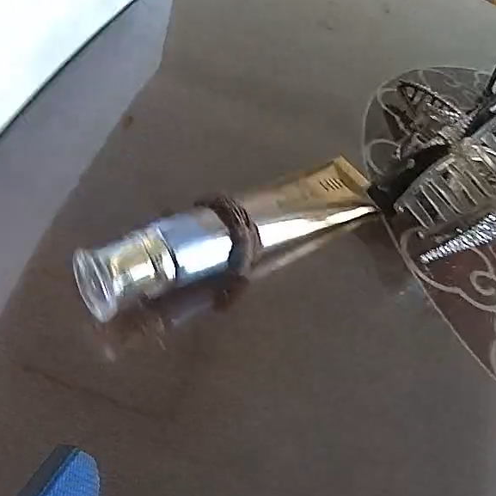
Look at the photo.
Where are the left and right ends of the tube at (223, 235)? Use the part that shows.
(79, 291) and (369, 184)
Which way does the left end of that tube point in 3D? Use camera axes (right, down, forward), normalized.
x=-0.79, y=0.31, z=-0.53
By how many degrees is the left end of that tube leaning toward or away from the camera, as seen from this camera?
toward by 33°
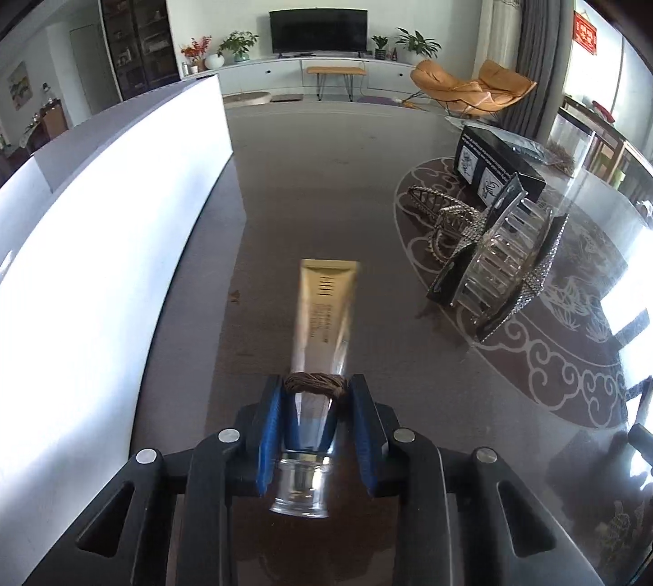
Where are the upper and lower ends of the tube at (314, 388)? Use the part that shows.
(330, 258) and (296, 516)
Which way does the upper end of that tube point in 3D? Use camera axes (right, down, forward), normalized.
x=0.09, y=-0.76, z=0.64
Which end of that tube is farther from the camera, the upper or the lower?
upper
